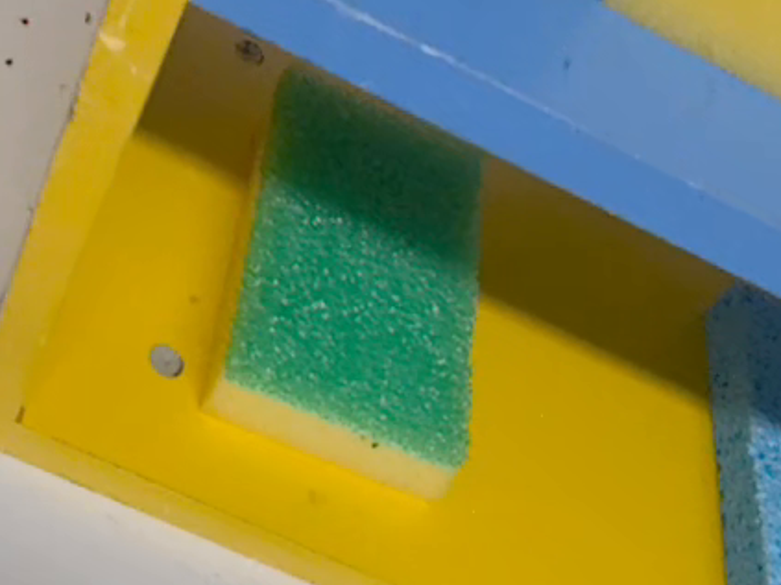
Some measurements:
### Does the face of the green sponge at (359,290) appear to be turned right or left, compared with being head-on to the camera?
right

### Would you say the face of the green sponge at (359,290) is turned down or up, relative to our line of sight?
up

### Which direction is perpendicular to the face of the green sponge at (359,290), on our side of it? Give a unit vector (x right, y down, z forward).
(0.47, -0.61, -0.64)

